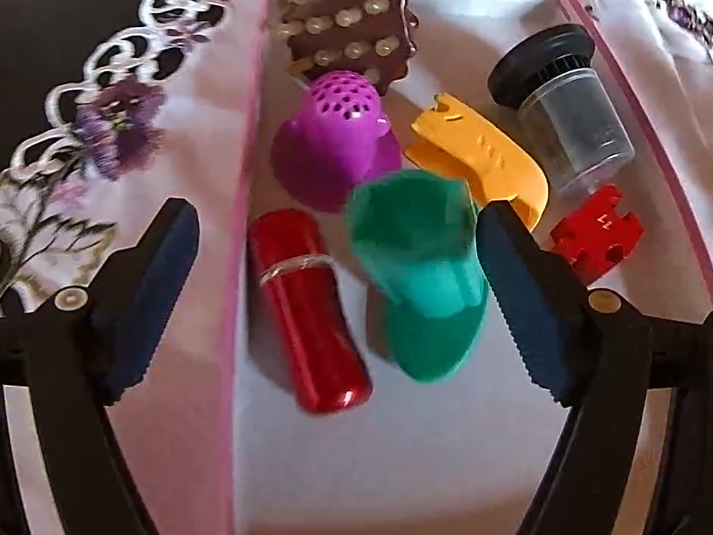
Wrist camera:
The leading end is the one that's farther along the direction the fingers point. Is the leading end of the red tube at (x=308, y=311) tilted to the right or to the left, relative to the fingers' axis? Left.
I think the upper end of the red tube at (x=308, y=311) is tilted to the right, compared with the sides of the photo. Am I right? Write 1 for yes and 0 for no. 0
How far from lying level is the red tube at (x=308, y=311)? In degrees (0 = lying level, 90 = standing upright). 3 degrees.
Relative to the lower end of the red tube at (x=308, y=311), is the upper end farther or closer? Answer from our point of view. Farther.
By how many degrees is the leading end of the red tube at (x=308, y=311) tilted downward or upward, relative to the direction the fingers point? 34 degrees up.
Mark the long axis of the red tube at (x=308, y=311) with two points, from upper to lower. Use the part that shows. (x=276, y=211) and (x=344, y=409)
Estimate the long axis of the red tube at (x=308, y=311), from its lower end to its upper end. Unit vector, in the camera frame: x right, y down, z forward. [-0.34, -0.90, 0.26]
